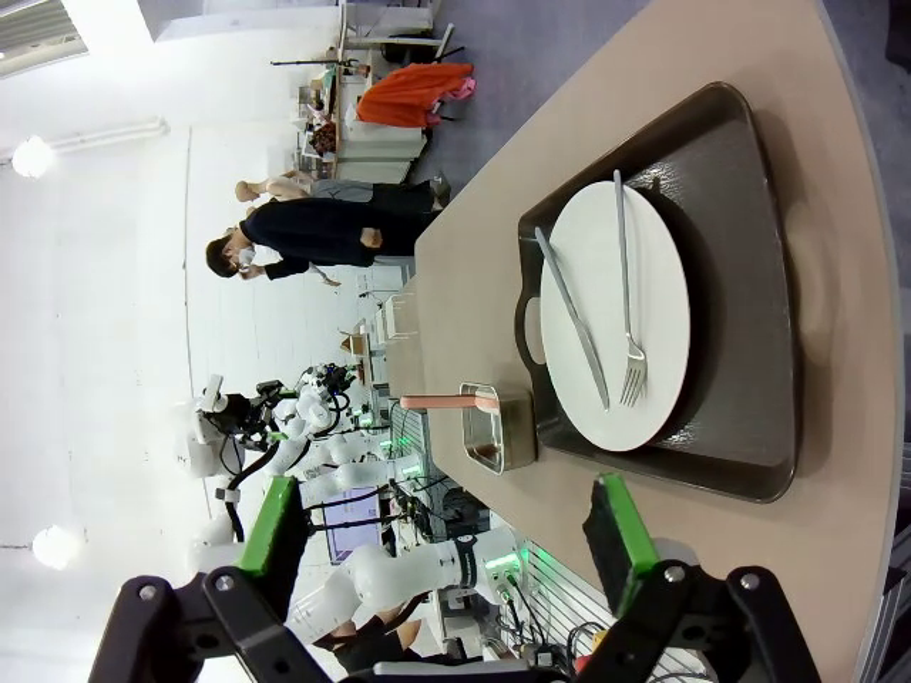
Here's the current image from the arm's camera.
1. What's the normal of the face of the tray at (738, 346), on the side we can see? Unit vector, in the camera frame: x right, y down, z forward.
(-0.93, 0.08, -0.36)
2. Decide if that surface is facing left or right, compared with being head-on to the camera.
Left
